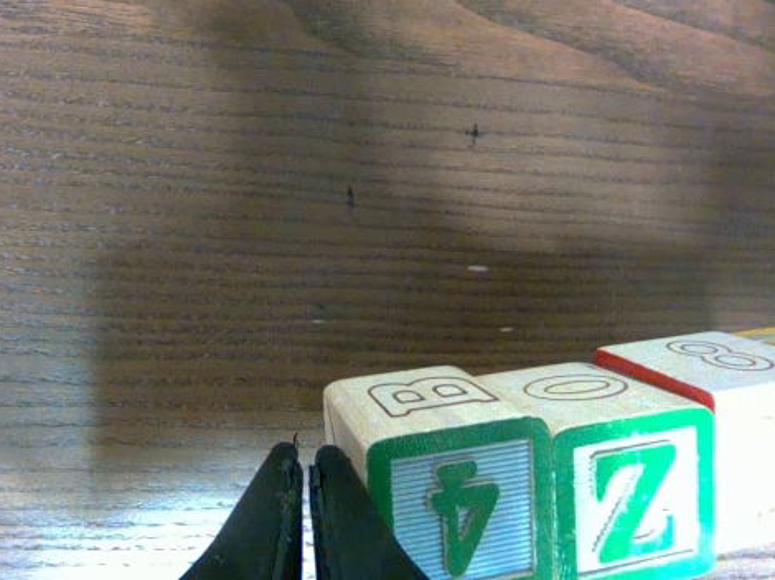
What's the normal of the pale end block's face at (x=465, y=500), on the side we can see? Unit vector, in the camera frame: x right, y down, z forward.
x=0.28, y=0.04, z=-0.96
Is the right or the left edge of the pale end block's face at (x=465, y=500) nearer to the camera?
Left.
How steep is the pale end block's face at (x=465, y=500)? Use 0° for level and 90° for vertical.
4°.
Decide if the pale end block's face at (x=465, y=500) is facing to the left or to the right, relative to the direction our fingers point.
Right.
